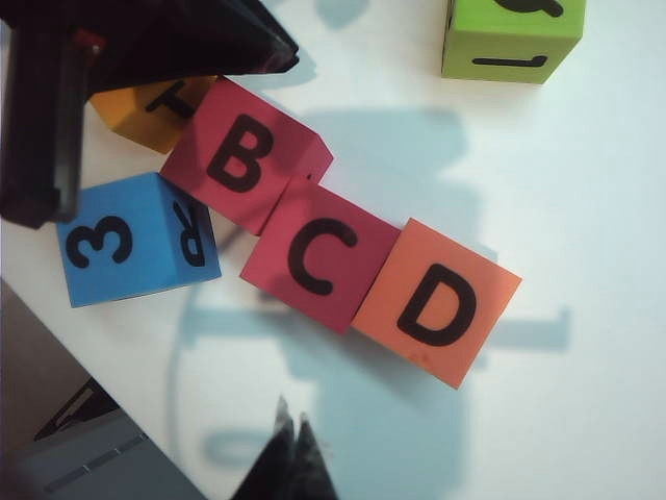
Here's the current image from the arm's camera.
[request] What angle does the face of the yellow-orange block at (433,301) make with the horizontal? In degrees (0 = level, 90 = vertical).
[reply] 1°
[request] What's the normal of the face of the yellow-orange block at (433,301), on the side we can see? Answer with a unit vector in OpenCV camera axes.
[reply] (-0.13, 0.01, -0.99)
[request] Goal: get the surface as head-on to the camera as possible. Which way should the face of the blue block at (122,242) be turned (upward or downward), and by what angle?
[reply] turn it down by 3°
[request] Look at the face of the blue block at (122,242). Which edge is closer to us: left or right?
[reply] right
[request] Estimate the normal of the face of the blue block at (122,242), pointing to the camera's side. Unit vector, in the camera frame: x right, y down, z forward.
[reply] (-0.14, -0.03, -0.99)
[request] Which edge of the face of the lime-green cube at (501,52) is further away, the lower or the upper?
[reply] lower
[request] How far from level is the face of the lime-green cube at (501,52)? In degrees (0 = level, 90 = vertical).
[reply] 89°
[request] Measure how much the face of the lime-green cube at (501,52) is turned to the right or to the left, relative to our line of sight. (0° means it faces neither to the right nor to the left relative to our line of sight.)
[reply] left by 6°
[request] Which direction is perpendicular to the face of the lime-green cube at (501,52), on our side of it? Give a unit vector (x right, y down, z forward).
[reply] (-0.11, 0.99, 0.00)
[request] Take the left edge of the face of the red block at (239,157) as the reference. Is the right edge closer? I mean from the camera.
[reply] yes
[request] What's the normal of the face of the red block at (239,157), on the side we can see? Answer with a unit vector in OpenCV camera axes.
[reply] (-0.13, 0.00, -0.99)
